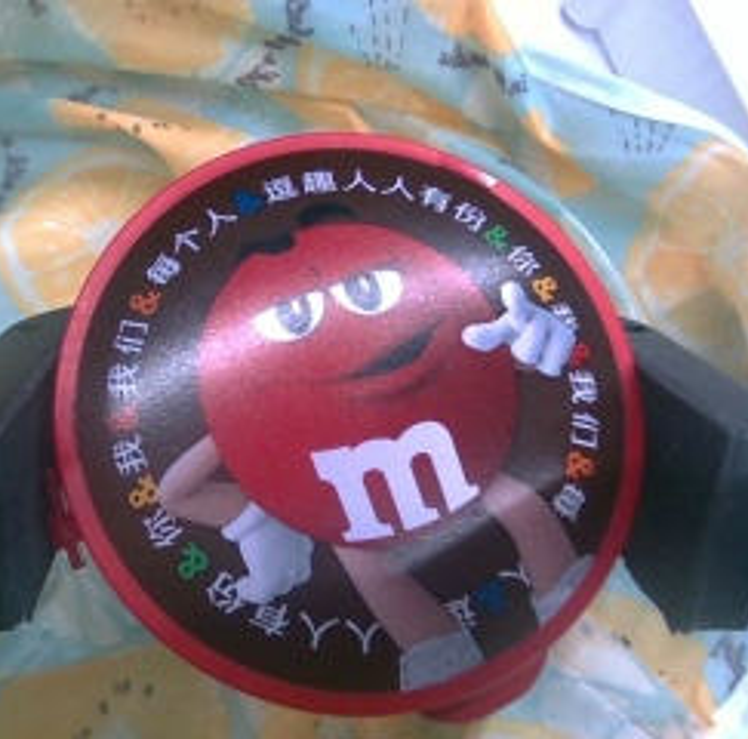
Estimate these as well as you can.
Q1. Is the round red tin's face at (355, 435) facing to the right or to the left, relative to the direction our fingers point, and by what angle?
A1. right by 3°

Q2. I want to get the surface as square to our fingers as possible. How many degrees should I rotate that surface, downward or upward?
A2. turn it down by 32°

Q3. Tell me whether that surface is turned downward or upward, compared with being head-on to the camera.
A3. up

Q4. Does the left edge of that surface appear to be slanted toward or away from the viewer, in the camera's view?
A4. toward

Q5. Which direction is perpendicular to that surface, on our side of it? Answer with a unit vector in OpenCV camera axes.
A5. [0.18, -0.24, -0.95]

